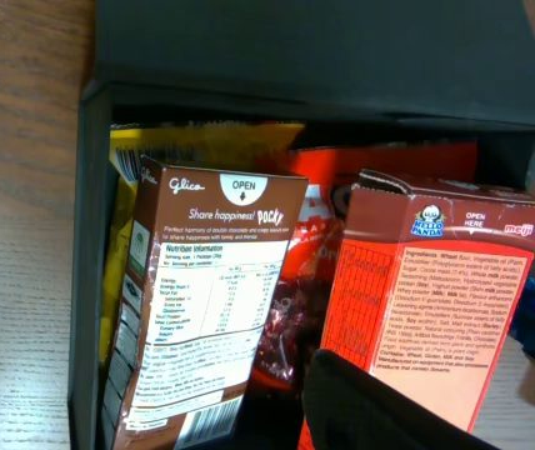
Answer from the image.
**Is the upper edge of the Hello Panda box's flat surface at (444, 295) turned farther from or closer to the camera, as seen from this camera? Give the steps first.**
Normal (right, down, forward): [0.44, 0.25, -0.86]
Result: Closer to the camera.

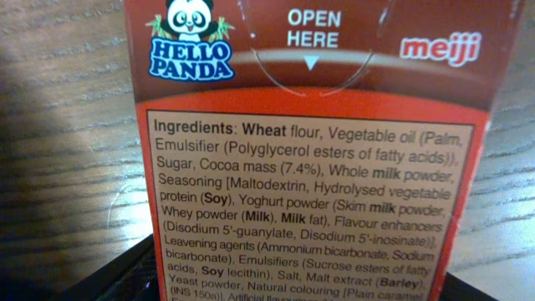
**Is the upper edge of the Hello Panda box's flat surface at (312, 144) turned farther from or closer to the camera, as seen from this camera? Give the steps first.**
Normal (right, down, forward): [-0.07, 0.25, -0.97]
Result: Closer to the camera.

